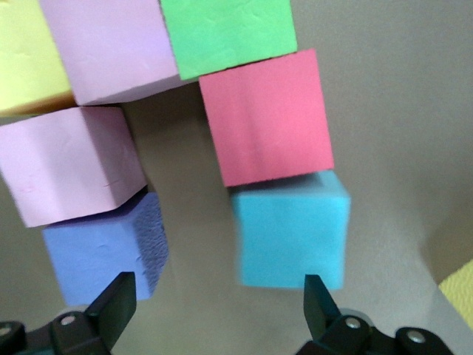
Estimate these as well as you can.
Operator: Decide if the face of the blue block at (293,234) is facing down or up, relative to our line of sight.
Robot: down
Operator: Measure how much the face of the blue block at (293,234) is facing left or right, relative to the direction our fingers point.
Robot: left by 8°
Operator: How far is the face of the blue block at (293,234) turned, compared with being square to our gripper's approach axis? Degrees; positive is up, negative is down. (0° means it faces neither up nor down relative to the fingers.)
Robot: -13
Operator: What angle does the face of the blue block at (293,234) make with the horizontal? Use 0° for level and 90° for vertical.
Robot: 1°
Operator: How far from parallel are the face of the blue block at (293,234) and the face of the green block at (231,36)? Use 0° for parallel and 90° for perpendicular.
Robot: 1°
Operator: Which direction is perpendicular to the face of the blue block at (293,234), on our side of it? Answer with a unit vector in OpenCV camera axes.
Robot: [-0.14, 0.29, -0.95]
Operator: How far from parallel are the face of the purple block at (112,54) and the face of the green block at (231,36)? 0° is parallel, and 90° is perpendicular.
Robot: 1°
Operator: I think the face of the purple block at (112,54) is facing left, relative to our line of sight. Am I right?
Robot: yes
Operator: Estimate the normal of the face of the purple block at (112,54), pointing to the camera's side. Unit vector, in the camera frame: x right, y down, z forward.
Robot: [-0.13, 0.30, -0.94]
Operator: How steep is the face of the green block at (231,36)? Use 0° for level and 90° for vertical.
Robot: 1°
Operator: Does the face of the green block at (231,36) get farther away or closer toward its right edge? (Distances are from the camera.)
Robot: closer
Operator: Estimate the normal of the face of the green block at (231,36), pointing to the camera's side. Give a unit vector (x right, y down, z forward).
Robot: [-0.14, 0.30, -0.94]
